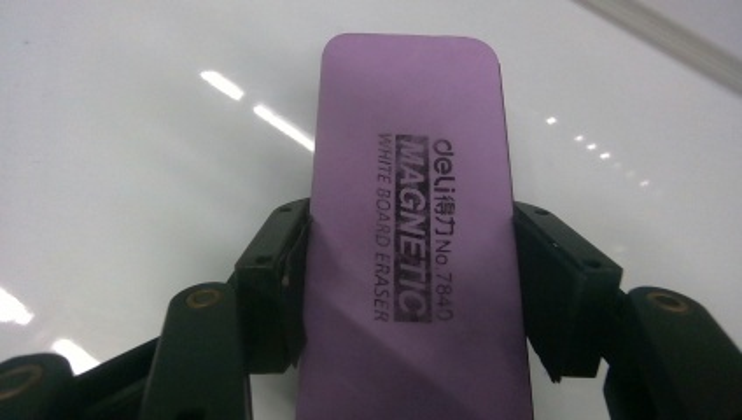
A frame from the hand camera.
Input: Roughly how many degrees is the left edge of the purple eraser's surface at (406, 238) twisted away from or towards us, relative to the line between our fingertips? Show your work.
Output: Normal (right, down, forward): (0.00, -0.26, -0.97)
Line between the fingertips: (1.00, 0.01, 0.01)
Result: 0 degrees
